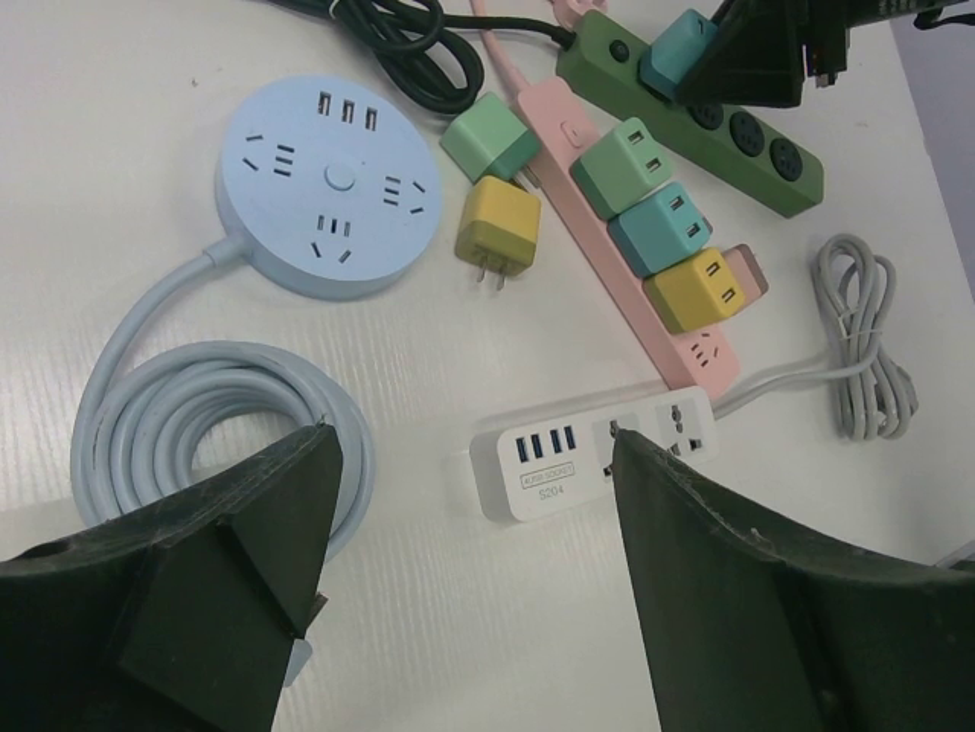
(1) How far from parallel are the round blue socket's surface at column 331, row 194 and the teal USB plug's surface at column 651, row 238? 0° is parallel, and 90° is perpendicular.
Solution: 88 degrees
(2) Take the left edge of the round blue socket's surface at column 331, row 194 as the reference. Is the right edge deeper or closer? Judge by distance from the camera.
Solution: deeper
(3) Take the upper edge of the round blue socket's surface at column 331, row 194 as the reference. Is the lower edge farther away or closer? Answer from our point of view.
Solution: closer
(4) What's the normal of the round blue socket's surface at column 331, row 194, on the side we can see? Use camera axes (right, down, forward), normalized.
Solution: x=0.46, y=-0.18, z=-0.87
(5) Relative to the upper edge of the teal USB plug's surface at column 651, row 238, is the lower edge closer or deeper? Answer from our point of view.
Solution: deeper
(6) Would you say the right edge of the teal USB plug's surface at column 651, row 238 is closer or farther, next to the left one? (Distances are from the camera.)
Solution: closer
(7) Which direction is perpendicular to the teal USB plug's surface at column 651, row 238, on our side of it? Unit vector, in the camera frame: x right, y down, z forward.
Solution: x=-0.68, y=0.52, z=-0.51
